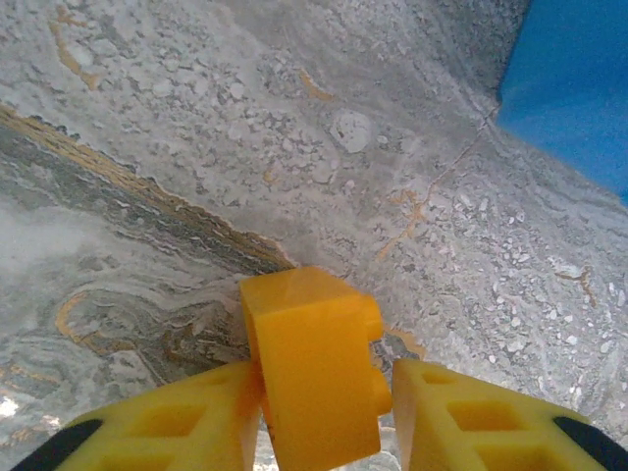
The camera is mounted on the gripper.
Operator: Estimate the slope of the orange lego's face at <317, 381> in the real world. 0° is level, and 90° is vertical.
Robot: 4°
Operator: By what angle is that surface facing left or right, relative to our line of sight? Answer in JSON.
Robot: {"direction": "right", "degrees": 15}
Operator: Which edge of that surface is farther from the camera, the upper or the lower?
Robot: the lower edge
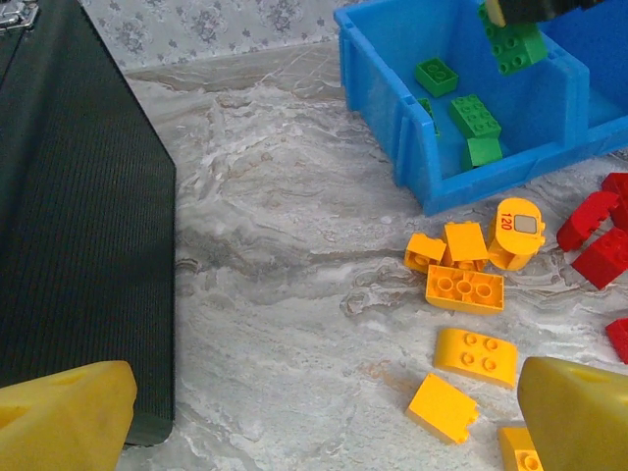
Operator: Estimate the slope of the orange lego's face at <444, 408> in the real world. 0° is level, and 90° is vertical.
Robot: 2°
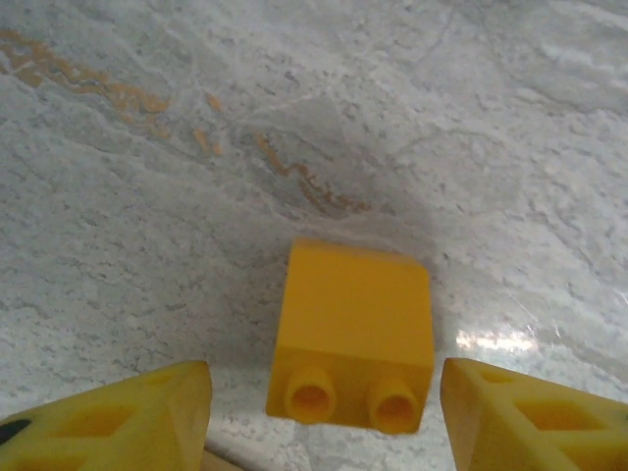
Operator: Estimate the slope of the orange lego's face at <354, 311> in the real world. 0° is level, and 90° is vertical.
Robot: 51°
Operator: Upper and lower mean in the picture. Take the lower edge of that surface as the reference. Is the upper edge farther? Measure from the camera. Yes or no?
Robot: yes
